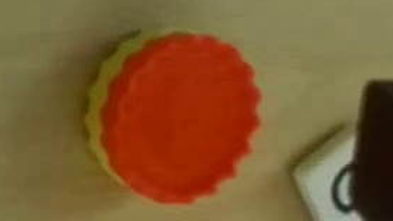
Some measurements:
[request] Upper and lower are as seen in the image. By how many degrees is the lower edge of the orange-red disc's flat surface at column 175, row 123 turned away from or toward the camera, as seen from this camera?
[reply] 18° away
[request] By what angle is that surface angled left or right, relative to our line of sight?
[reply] 34° right
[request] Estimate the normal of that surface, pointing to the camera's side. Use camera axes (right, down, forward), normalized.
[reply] [0.56, 0.25, -0.79]
